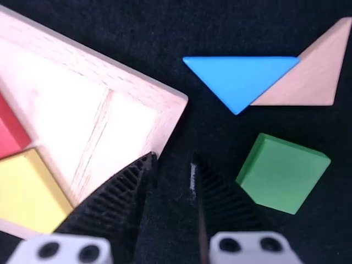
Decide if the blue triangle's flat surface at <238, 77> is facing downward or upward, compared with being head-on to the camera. down
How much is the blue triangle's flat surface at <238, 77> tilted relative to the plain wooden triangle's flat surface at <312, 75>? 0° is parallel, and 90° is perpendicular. 2°
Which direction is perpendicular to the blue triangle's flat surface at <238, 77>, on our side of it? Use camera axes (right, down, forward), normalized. x=-0.06, y=0.41, z=-0.91
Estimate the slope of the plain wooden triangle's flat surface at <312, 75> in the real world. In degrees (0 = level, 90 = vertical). 1°
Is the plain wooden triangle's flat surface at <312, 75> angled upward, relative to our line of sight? no
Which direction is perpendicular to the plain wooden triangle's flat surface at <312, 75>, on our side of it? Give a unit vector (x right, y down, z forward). x=-0.03, y=0.42, z=-0.91
